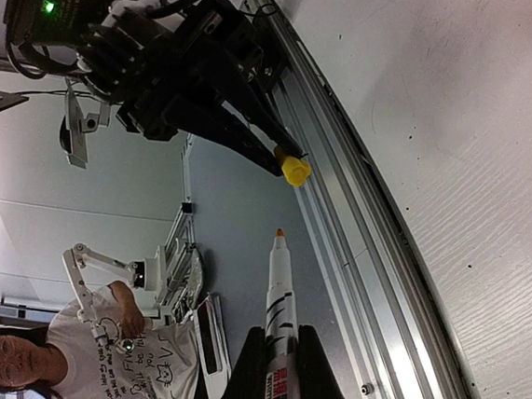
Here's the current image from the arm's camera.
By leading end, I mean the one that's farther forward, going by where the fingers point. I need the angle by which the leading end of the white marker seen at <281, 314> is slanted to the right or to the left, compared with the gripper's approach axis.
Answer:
0 deg
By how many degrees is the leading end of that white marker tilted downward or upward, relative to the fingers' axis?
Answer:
2 deg upward
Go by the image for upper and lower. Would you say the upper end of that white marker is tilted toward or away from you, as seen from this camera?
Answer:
away from me
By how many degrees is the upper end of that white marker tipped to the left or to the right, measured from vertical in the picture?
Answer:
0 deg
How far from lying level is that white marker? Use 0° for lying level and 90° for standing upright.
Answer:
22 deg
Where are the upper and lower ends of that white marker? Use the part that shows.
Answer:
<281, 229> and <282, 398>
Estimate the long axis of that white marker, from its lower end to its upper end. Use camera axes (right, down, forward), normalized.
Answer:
x=0.04, y=-0.54, z=0.84
